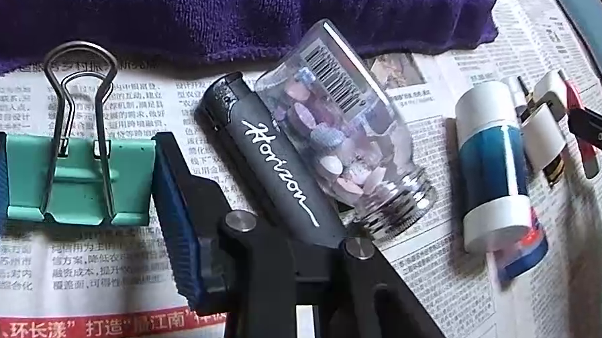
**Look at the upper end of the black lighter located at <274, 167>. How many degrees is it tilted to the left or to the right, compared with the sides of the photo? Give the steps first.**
Ends: upper <212, 83>; lower <331, 252>
Result: 35° to the left.

